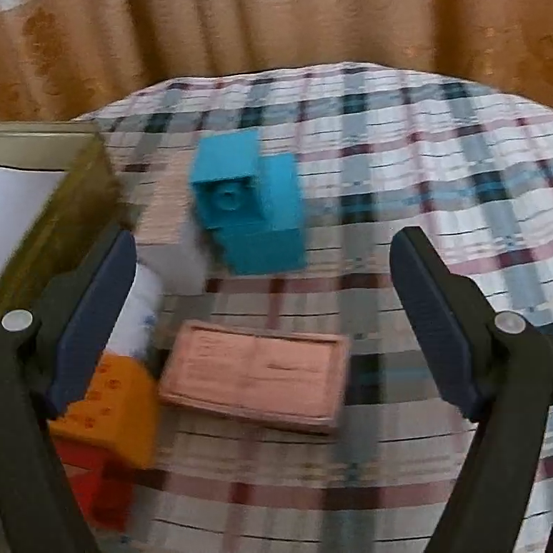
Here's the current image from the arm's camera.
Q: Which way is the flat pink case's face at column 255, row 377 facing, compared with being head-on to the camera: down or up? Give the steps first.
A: Normal (right, down, forward): (-0.20, -0.56, -0.80)
Result: up
